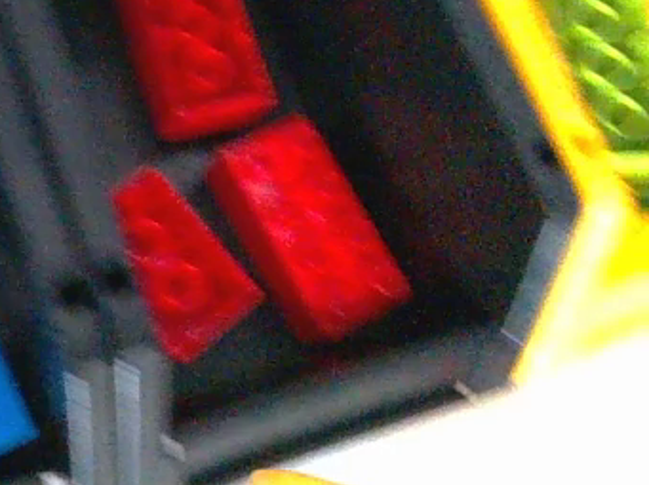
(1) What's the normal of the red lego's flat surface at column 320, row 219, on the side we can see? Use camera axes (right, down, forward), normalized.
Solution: x=0.39, y=-0.24, z=-0.89
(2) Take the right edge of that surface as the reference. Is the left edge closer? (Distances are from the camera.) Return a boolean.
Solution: true
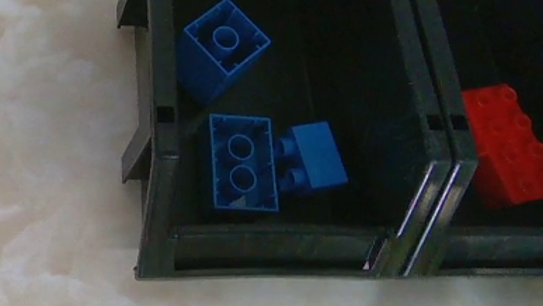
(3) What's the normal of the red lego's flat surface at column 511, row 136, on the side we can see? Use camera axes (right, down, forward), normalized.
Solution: x=0.37, y=-0.32, z=-0.87
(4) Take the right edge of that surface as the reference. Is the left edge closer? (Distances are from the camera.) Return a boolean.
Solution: true
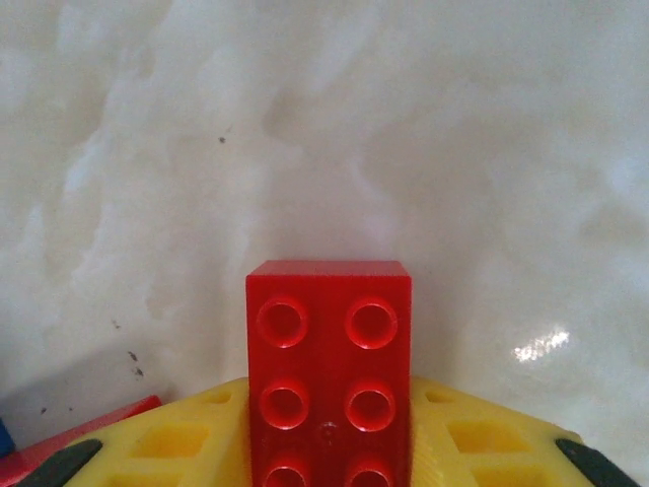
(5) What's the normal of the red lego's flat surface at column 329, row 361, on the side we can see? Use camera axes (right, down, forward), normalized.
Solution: x=-0.05, y=0.07, z=-1.00
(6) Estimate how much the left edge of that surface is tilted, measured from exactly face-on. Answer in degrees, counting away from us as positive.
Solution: 2
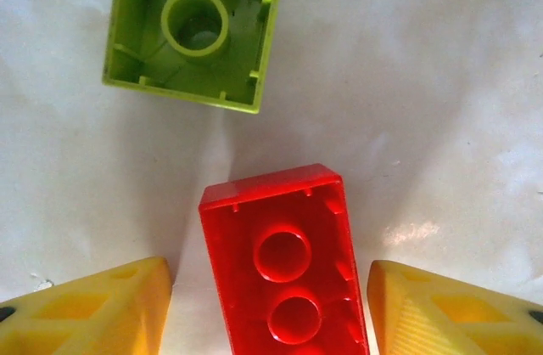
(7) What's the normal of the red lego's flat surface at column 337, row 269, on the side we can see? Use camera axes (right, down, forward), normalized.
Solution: x=0.09, y=0.16, z=-0.98
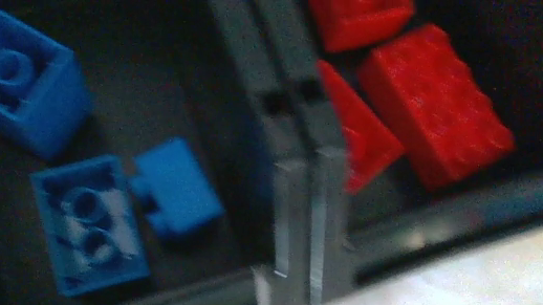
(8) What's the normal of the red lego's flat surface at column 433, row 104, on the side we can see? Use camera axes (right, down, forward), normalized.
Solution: x=0.13, y=-0.36, z=-0.92
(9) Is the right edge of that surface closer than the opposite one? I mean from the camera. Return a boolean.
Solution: false
